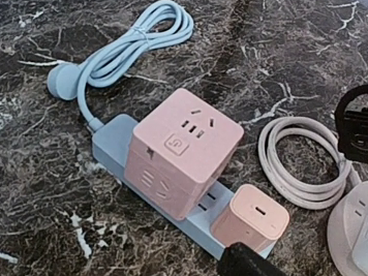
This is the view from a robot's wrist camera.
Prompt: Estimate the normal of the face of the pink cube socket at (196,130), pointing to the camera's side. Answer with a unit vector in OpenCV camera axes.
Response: (0.22, -0.59, -0.78)

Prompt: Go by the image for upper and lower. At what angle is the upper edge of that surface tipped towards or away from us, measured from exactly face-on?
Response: Away from us by 38 degrees.

